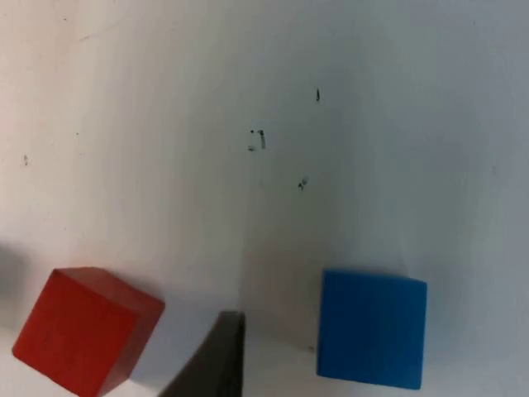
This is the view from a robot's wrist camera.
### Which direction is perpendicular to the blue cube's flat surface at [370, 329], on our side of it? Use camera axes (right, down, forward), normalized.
[-0.11, -0.12, -0.99]

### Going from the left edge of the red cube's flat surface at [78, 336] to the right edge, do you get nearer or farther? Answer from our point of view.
Nearer

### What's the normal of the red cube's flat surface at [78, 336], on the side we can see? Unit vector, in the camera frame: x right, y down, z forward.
[-0.08, -0.11, -0.99]

